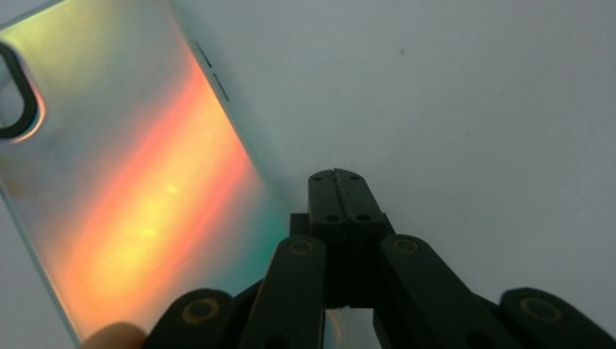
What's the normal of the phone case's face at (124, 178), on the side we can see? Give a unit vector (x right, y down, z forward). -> (0.05, -0.08, -1.00)
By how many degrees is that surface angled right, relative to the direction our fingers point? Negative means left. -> 3
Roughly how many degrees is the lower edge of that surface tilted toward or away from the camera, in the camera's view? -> toward the camera by 5 degrees
